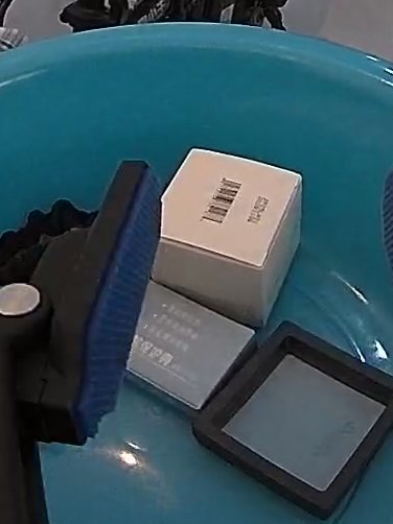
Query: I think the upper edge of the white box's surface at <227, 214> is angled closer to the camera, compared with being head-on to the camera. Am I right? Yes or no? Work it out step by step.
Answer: Normal (right, down, forward): (-0.09, -0.57, -0.81)
Result: No.
